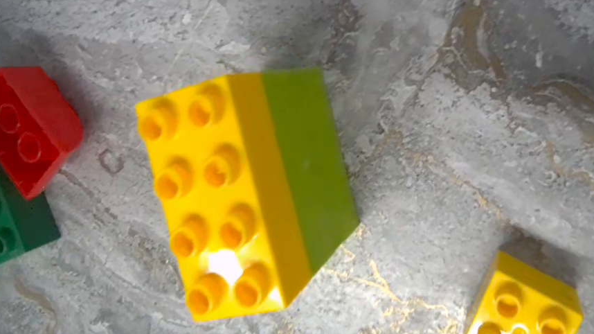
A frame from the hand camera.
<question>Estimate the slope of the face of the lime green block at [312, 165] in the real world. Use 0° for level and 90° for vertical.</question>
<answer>89°.</answer>
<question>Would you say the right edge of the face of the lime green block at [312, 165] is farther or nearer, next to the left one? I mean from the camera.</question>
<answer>Farther.</answer>
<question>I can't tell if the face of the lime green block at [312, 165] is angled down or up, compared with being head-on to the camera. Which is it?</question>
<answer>Up.</answer>
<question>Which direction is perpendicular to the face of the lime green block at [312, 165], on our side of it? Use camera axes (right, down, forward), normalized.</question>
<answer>(0.86, -0.20, -0.48)</answer>
